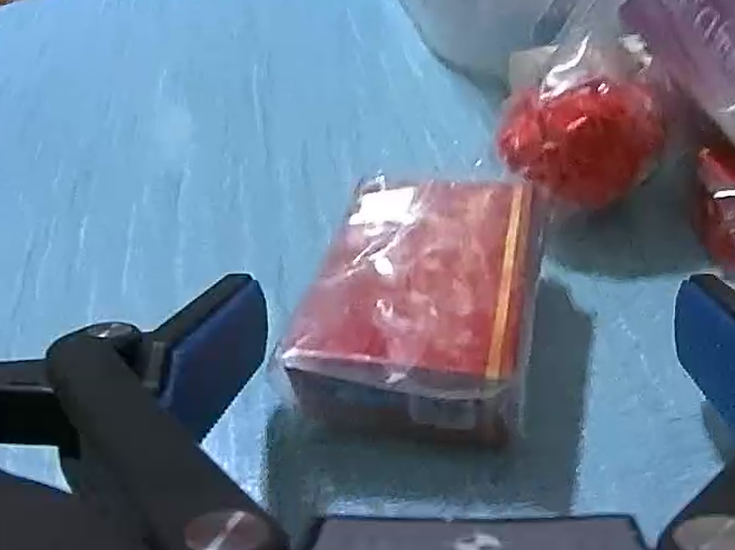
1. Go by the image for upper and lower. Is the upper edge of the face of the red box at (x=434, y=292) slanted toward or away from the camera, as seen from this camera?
Away from the camera
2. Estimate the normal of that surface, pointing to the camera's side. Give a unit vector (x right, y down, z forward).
[-0.16, -0.65, -0.75]
